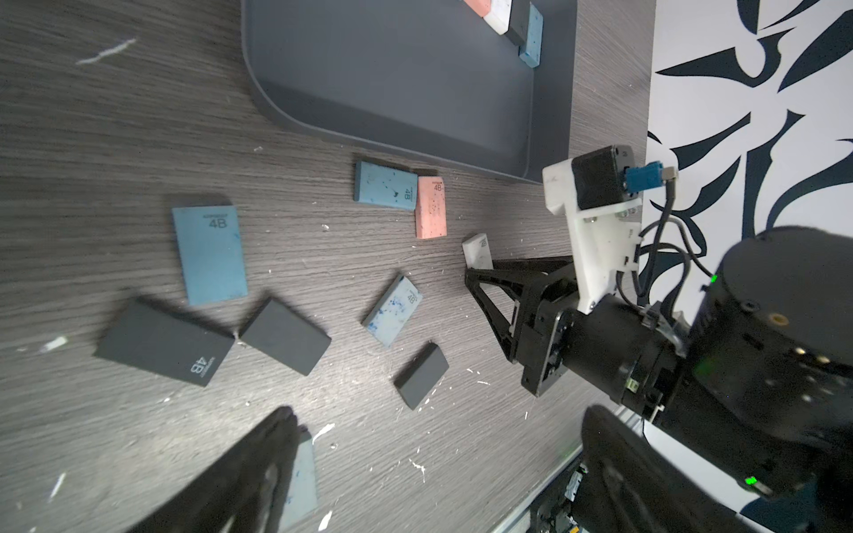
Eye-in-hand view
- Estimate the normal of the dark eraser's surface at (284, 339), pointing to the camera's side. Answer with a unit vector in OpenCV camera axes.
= (0.60, 0.11, -0.79)
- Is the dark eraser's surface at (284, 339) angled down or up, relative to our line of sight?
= down
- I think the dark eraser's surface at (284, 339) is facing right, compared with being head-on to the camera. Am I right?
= yes
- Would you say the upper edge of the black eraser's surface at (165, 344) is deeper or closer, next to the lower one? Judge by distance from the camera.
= closer
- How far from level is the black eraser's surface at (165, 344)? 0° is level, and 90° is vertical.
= 1 deg
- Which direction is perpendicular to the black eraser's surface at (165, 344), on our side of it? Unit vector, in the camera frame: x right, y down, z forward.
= (0.61, 0.10, -0.79)
